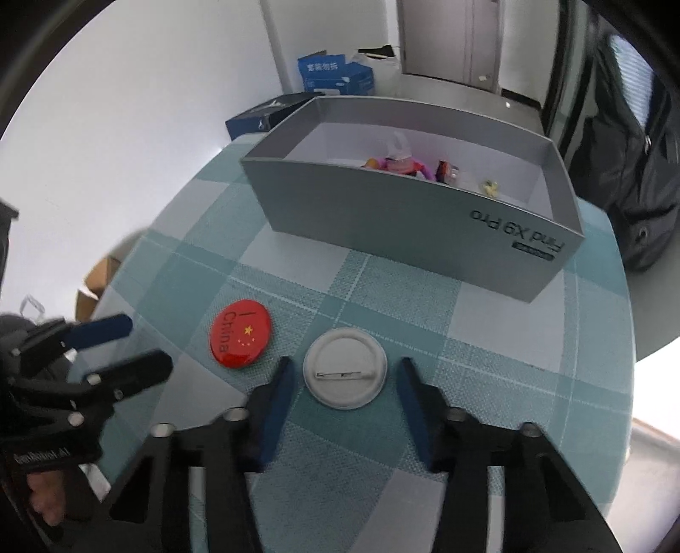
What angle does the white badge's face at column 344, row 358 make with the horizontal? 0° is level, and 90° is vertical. 1 degree
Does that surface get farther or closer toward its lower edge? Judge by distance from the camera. closer
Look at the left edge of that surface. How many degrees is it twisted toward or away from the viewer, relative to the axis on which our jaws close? 6 degrees away from the viewer
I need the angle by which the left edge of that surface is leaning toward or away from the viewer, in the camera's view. 7 degrees away from the viewer
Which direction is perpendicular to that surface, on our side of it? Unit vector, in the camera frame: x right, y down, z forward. (-0.12, -0.54, -0.83)
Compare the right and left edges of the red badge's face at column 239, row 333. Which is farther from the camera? the left edge
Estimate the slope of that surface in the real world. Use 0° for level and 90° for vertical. 4 degrees
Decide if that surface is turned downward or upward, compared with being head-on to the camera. upward
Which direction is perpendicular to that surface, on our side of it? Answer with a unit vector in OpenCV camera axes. (-0.19, -0.55, -0.81)
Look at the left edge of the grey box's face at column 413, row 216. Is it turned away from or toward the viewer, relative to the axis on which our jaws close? away from the viewer
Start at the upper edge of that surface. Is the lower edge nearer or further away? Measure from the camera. further away
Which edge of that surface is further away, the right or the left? the left edge
